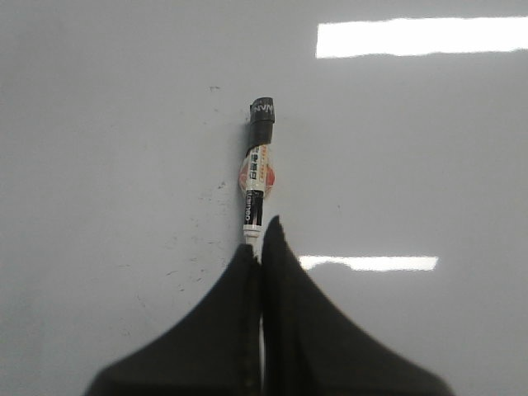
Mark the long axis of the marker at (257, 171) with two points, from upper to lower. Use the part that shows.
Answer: (264, 97) and (250, 245)
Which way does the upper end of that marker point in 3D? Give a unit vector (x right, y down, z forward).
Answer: x=0.09, y=-0.98, z=0.15
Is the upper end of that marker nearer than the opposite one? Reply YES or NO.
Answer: NO
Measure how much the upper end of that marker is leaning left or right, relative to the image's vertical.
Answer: 6 deg right
